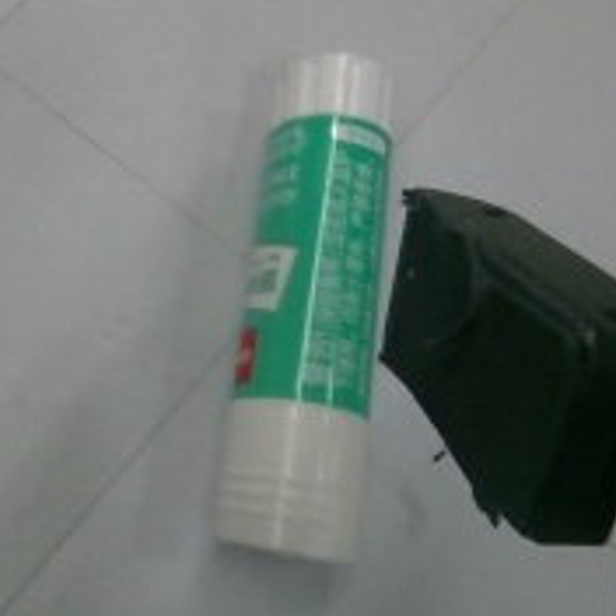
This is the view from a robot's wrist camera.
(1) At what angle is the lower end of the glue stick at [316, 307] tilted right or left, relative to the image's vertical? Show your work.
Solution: Ends: lower [283, 555]; upper [349, 54]
Result: 8° left
